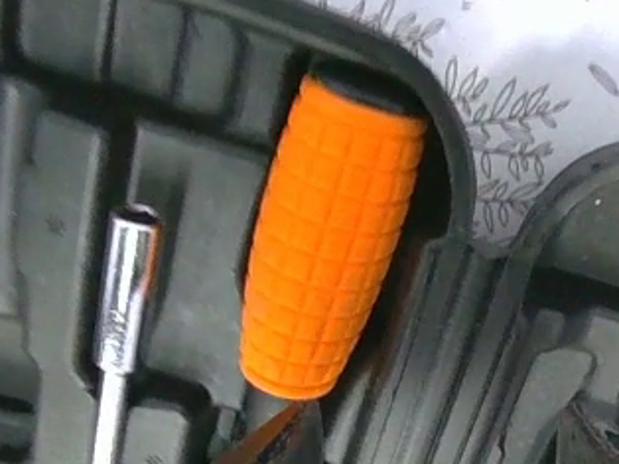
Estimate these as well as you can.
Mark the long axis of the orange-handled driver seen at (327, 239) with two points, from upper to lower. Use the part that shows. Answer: (370, 76) and (285, 398)
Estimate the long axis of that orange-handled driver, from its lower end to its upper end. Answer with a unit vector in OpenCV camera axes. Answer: [0.23, -0.89, -0.39]
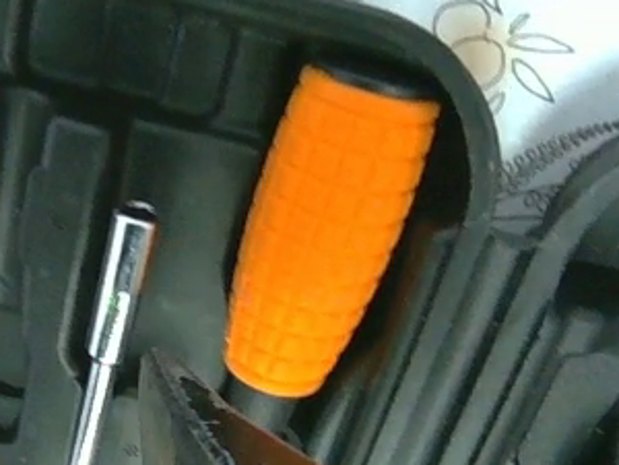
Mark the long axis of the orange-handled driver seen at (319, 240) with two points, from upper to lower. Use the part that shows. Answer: (377, 79) and (264, 393)
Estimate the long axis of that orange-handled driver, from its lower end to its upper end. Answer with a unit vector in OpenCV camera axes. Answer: [0.29, -0.89, -0.36]
